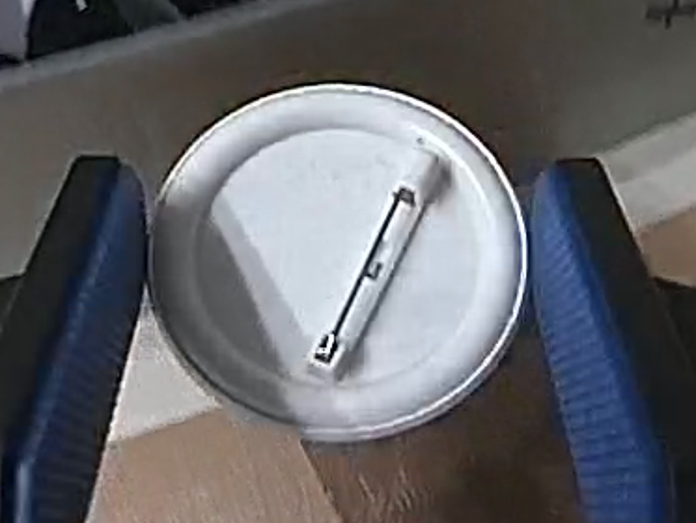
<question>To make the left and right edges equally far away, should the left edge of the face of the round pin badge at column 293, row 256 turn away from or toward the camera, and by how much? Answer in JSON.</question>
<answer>{"turn": "toward", "degrees": 3}</answer>
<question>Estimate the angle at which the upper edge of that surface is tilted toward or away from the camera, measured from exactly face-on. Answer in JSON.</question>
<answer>{"direction": "away", "degrees": 20}</answer>
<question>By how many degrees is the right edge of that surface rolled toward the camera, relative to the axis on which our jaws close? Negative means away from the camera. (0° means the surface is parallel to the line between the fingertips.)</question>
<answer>2</answer>
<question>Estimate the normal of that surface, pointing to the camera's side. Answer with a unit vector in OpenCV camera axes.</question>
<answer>x=-0.01, y=-0.34, z=-0.94</answer>
